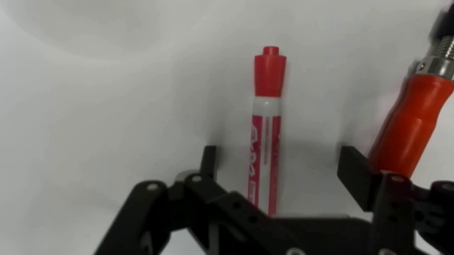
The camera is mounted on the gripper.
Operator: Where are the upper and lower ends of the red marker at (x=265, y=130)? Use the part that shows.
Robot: (x=271, y=46) and (x=260, y=214)
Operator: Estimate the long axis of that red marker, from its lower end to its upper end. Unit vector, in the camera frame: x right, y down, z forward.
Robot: [0.05, -1.00, -0.06]
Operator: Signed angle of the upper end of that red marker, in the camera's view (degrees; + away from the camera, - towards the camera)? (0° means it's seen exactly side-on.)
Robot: -4
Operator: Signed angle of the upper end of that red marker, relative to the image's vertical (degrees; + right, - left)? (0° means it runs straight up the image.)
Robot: 3
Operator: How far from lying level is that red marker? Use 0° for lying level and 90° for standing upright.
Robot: 5 degrees
